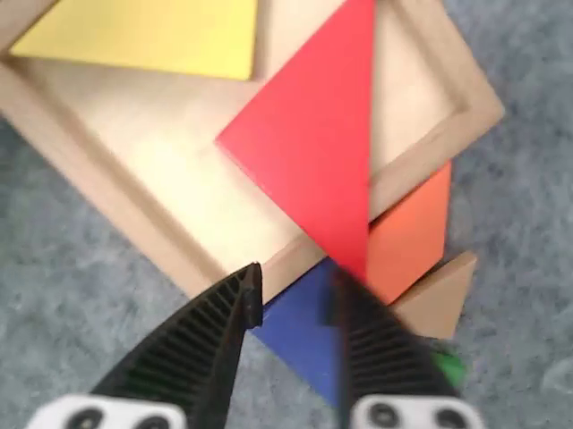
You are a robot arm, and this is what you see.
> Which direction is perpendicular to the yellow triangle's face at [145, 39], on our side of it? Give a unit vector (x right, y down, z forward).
(0.06, 0.26, -0.96)
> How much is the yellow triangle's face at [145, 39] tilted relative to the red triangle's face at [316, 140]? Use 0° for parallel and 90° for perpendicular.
1 degree
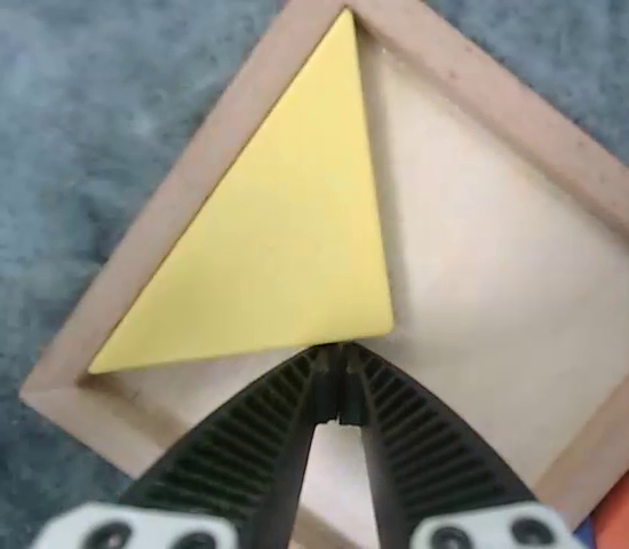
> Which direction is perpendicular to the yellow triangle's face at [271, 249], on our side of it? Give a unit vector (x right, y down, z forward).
(-0.15, 0.11, -0.98)
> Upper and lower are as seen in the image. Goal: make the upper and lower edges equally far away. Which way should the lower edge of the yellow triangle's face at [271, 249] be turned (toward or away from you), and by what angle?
turn it 4 degrees toward me
